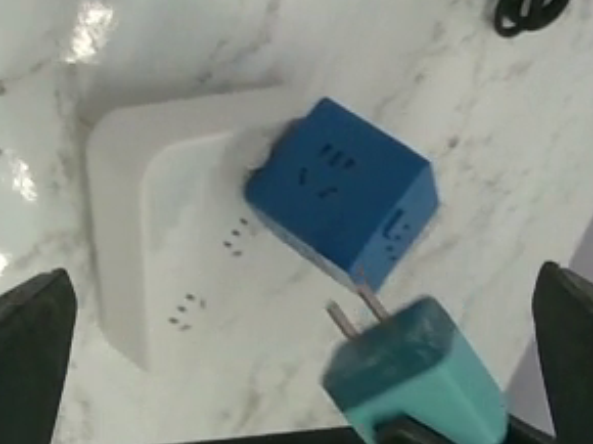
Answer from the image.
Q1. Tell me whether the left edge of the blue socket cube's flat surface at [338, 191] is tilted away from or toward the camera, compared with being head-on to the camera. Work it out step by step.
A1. Normal (right, down, forward): [-0.25, -0.31, -0.92]
Result: Away.

